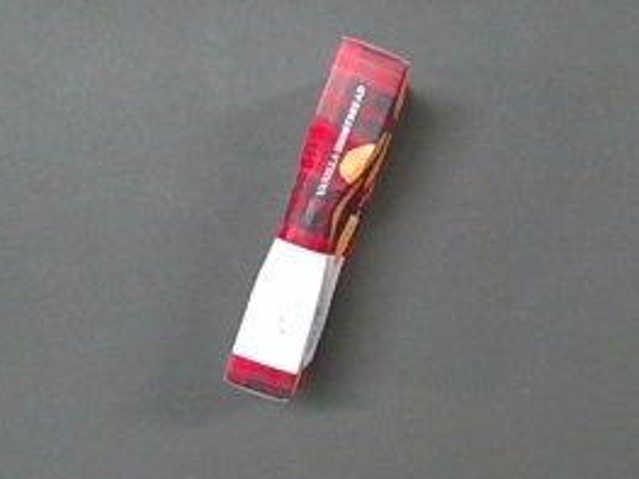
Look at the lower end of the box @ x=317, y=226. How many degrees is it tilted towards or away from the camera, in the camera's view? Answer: Away from the camera by 4 degrees
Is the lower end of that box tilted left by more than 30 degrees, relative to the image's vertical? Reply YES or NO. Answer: NO
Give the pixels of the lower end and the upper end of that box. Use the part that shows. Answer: x=256, y=394 and x=382, y=49
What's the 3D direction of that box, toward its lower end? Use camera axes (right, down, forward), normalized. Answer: [-0.35, 0.93, 0.08]
